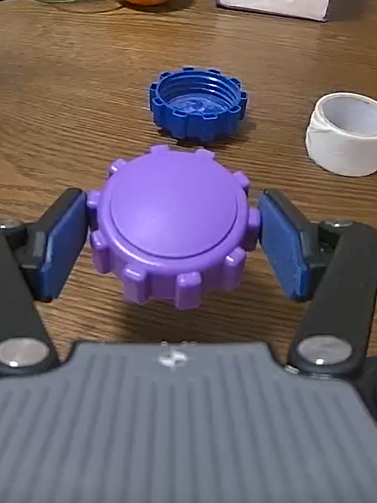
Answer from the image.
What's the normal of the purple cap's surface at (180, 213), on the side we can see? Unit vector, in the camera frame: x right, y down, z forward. x=0.09, y=-0.50, z=-0.86
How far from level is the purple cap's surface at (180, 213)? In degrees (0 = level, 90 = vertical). 11°
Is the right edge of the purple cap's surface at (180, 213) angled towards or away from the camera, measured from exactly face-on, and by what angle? away from the camera by 5°
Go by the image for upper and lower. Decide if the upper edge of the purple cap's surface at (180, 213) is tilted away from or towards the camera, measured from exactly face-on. away from the camera
